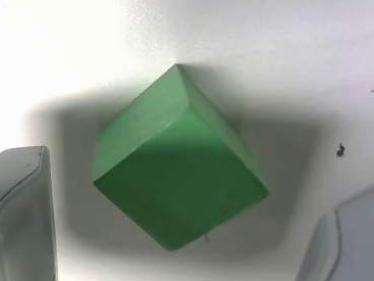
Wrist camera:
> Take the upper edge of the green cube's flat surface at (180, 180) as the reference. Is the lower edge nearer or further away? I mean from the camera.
Further away
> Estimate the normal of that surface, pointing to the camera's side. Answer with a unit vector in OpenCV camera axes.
(0.12, 0.40, -0.91)
